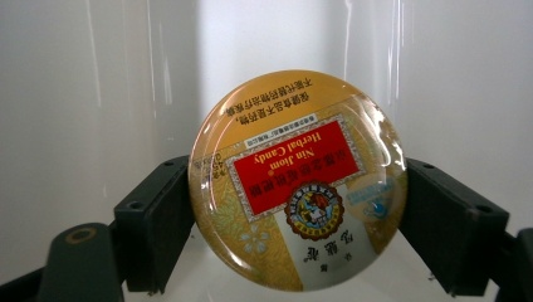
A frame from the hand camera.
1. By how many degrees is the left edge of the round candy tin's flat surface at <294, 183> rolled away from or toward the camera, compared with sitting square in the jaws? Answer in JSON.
{"direction": "toward", "degrees": 2}
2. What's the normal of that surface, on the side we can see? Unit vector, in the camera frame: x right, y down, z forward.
x=0.05, y=-0.04, z=-1.00
